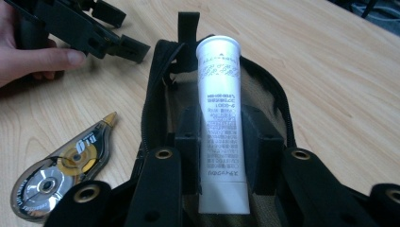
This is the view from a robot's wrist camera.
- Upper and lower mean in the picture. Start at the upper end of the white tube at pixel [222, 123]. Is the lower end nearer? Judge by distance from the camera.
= Yes
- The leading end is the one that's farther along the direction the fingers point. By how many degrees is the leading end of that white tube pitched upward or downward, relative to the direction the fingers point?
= Upward by 52 deg
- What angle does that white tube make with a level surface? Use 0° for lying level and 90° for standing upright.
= 15 deg
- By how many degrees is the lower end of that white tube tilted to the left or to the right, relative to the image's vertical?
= To the right by 1 deg
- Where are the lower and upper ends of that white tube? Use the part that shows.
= [223, 213] and [221, 35]
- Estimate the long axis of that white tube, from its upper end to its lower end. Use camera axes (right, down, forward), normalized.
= (-0.02, 0.94, -0.34)
